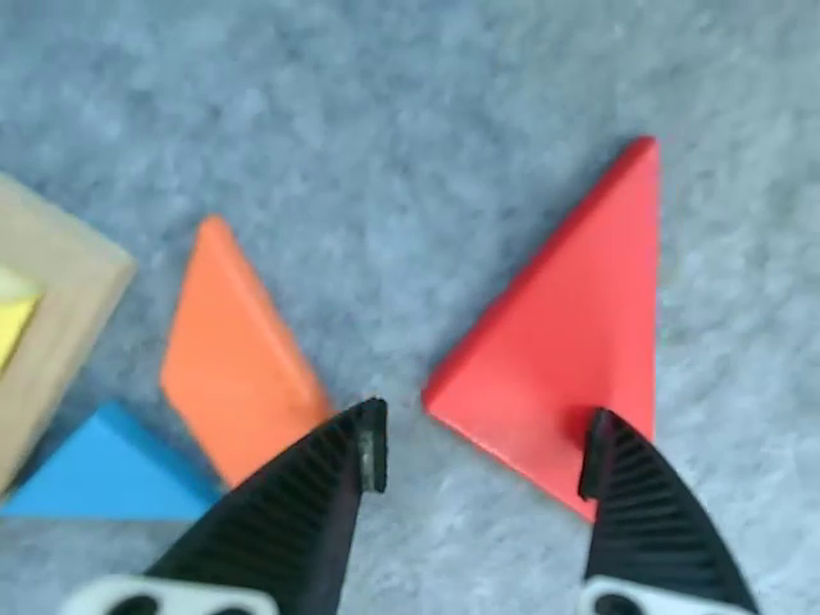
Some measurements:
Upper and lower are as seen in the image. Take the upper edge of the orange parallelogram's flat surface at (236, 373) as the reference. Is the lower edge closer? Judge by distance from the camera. Nope.
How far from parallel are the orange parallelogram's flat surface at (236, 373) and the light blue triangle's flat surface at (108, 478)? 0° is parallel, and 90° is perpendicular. 7 deg.
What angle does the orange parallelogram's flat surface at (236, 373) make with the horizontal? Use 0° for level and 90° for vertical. 5 deg.
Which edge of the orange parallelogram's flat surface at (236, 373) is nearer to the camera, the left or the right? Right.
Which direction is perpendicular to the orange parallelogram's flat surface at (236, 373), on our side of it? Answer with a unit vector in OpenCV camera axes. [-0.08, 0.29, -0.95]
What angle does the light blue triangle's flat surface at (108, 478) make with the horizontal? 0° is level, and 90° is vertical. 2 deg.
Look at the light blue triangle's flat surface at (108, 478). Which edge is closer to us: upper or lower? Upper.
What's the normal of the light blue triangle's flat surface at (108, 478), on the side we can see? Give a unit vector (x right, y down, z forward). [0.04, 0.31, -0.95]
